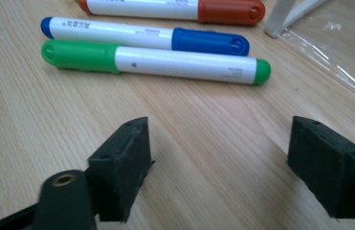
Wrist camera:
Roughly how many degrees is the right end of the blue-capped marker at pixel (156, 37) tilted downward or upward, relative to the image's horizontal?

Down by 6°

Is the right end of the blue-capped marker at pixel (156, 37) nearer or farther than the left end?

Nearer

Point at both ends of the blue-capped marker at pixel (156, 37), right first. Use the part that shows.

(249, 47) and (41, 25)

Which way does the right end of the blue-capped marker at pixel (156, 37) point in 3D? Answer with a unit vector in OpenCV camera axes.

x=0.97, y=0.13, z=-0.18

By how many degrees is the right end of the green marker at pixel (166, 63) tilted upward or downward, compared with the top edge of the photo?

Down by 5°

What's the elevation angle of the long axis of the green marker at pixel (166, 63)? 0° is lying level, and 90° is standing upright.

0°

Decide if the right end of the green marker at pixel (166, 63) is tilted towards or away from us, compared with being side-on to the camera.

Towards

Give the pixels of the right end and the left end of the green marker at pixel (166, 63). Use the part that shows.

(270, 72) and (42, 53)

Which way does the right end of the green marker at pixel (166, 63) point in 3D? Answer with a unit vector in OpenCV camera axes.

x=0.98, y=0.09, z=-0.16

